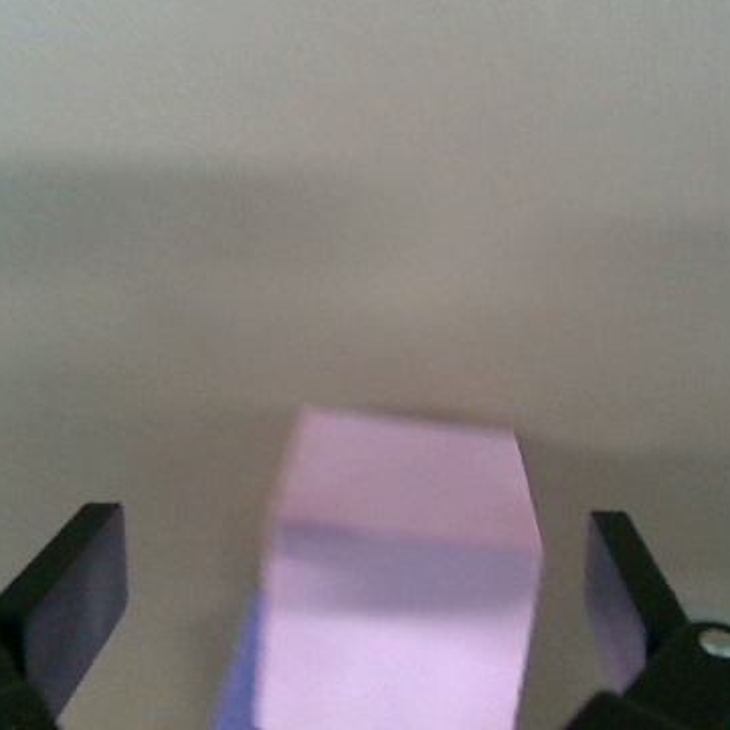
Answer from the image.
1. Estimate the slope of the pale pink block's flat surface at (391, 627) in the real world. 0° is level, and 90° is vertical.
3 degrees
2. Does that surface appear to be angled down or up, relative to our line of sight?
down
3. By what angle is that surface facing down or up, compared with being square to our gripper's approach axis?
down by 4 degrees
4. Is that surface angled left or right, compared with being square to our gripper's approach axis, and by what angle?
left by 2 degrees
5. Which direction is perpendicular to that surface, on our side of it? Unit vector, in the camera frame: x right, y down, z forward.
x=-0.09, y=0.29, z=-0.95
